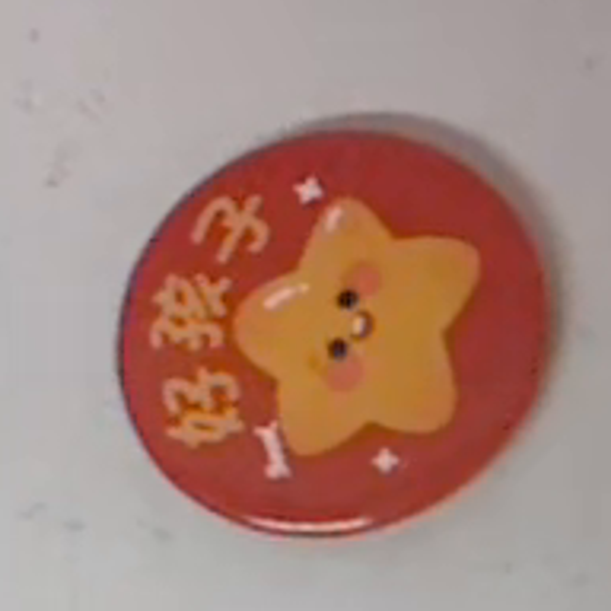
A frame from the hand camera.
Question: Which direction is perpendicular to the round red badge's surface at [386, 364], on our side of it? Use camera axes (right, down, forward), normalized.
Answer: (-0.29, -0.33, -0.90)

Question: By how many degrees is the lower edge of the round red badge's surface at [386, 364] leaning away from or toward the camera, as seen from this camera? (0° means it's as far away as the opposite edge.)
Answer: 19° toward the camera

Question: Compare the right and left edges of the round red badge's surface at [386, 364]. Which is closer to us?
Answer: the right edge

